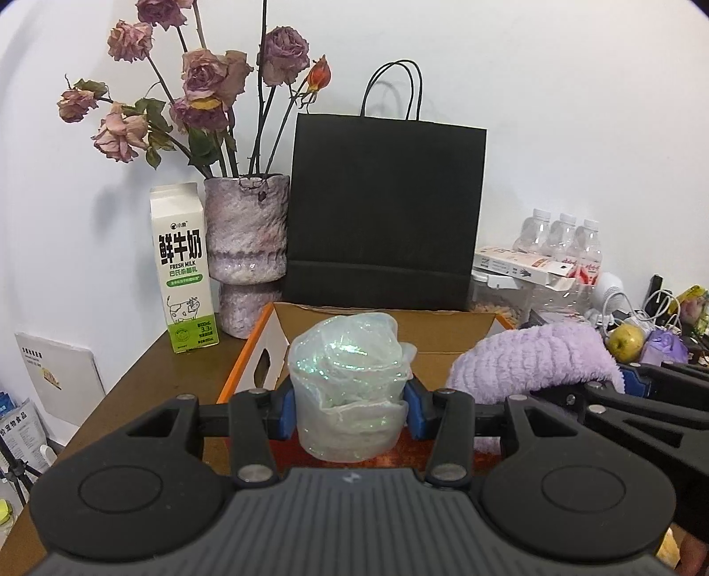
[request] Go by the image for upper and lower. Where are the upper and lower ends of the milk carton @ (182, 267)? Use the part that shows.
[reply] (176, 184) and (195, 349)
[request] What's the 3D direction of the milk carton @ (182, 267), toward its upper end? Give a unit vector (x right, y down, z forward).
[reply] x=0.02, y=-0.95, z=-0.32
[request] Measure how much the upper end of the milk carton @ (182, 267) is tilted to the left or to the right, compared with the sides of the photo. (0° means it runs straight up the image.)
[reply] Left by 7 degrees
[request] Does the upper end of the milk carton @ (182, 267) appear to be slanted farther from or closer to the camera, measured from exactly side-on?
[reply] Closer
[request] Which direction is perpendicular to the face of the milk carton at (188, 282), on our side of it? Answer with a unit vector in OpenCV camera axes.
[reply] x=0.58, y=0.30, z=-0.76
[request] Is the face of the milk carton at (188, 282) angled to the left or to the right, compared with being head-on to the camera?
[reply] Right
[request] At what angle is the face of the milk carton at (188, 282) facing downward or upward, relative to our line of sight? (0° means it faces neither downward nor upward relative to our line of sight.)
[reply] Down by 17 degrees
